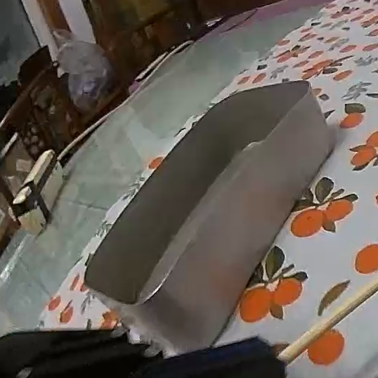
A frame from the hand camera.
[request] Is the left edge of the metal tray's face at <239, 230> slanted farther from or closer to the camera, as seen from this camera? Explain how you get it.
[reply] Normal (right, down, forward): [0.56, 0.01, -0.83]
Result: closer to the camera
